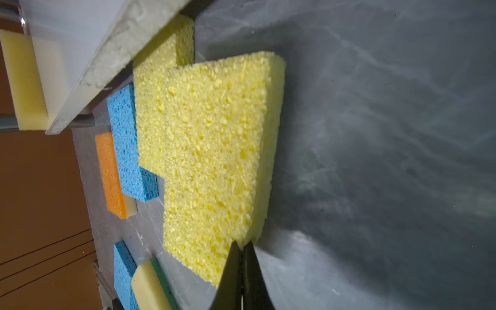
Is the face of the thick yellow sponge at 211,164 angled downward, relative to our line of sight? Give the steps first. Normal (right, down, forward): x=-0.53, y=0.13, z=-0.84
Result: yes
